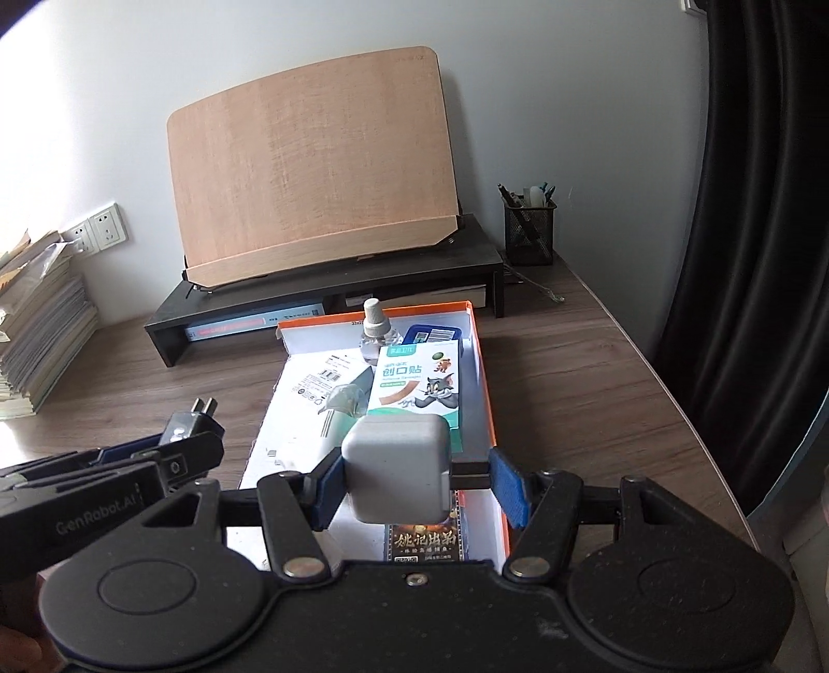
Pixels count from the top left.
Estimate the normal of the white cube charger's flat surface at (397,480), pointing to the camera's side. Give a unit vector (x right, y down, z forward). [-0.12, 0.06, -0.99]
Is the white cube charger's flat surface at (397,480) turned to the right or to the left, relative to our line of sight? Left
